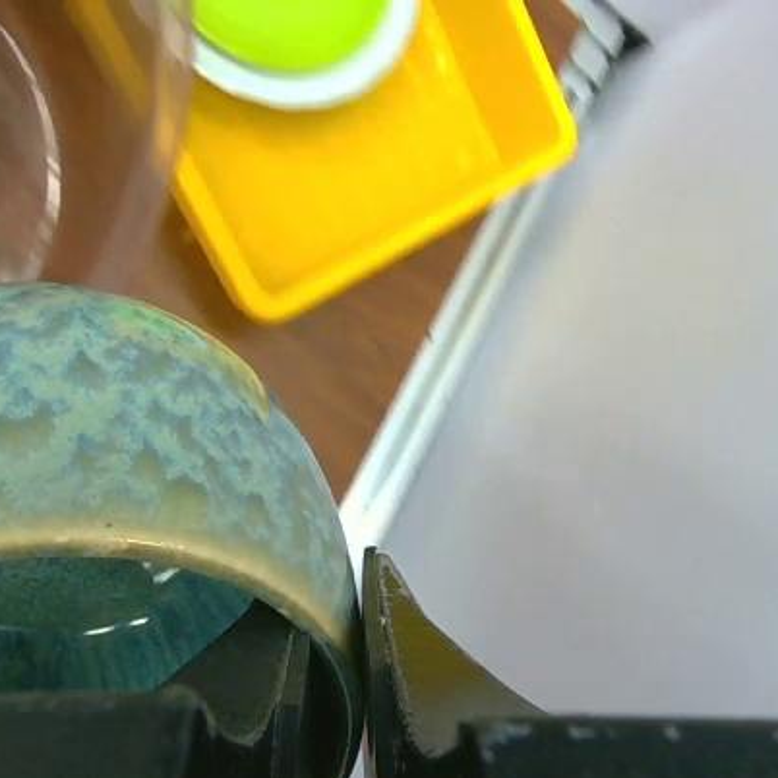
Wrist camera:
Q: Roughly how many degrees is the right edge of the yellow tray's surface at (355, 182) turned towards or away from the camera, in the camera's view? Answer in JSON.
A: {"direction": "away", "degrees": 25}
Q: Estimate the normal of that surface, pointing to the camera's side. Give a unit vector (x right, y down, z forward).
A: [0.44, -0.05, -0.89]
